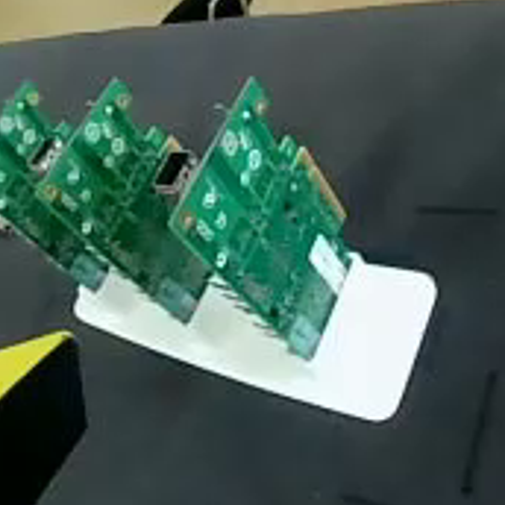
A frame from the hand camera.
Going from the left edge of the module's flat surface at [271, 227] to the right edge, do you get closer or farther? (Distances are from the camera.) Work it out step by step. Normal (right, down, forward): (0.78, 0.15, -0.60)
Result: Farther.
